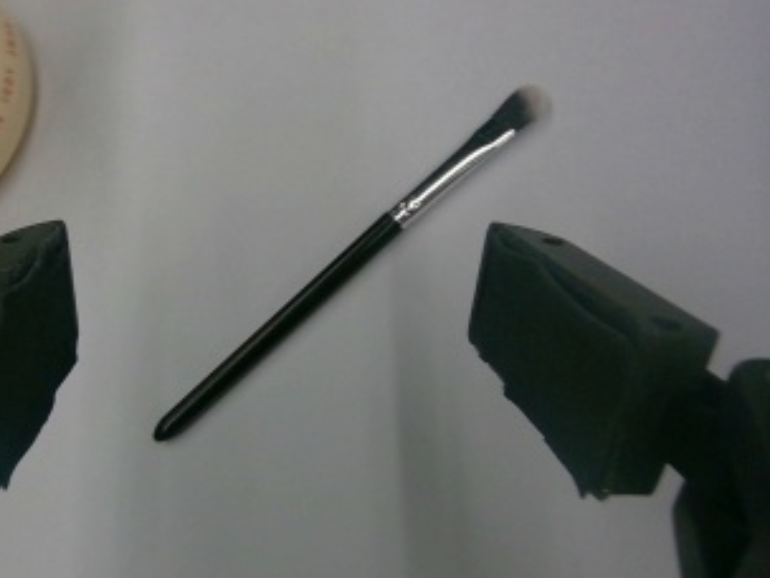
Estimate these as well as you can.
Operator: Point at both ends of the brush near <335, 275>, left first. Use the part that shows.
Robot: <154, 438> and <538, 90>
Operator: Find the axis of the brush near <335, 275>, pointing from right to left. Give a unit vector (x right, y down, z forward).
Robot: [-0.74, 0.67, -0.03]
